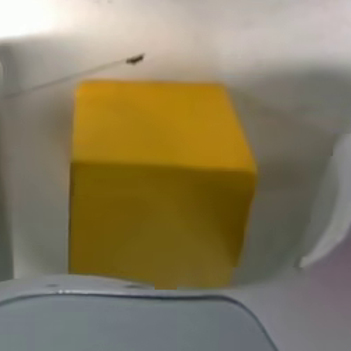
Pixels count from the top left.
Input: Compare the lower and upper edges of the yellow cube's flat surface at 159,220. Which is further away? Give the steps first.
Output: Normal (right, down, forward): (0.11, 0.45, -0.89)
Result: Lower.
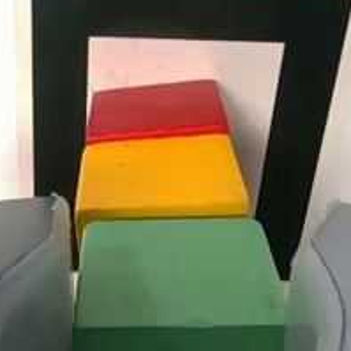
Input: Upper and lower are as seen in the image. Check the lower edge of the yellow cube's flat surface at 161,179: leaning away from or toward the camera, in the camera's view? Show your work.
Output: Normal (right, down, forward): (-0.02, -0.89, -0.46)
Result: Toward.
